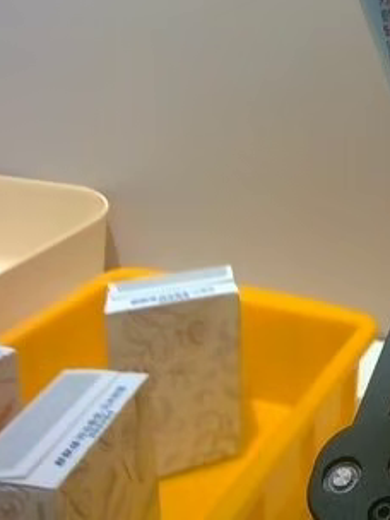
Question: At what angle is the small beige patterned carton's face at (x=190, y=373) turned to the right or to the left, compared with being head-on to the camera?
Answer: to the right by 7°

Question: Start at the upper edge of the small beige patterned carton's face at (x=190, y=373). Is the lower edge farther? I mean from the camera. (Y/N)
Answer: Y

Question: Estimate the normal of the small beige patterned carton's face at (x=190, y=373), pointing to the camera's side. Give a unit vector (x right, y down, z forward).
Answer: [0.09, 0.39, -0.92]

